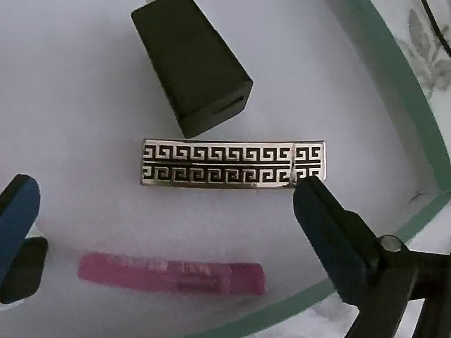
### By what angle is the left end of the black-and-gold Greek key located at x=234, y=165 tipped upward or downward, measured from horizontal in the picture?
0°.

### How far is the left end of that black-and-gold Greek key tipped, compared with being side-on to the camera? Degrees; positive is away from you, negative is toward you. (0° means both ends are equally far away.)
-5

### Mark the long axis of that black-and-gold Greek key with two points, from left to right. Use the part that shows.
x=140, y=163 and x=326, y=163

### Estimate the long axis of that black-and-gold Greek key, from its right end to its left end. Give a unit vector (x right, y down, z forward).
x=-1.00, y=-0.02, z=-0.05

